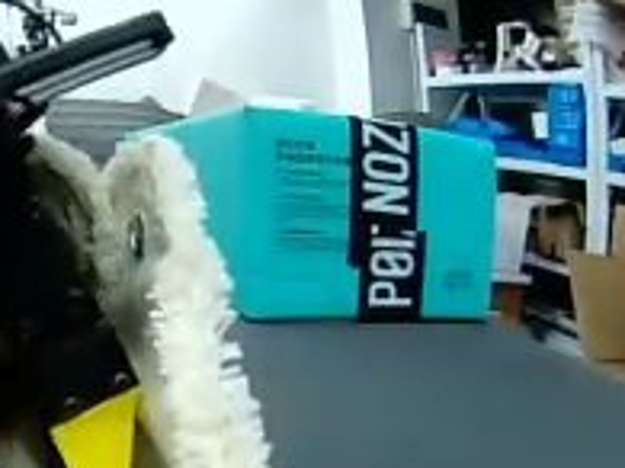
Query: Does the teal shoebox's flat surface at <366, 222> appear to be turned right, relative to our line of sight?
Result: Yes
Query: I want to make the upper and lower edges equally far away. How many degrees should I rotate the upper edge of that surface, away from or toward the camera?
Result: Turn it 6° away from the camera
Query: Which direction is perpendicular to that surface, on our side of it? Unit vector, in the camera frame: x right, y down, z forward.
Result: x=0.47, y=0.11, z=-0.88
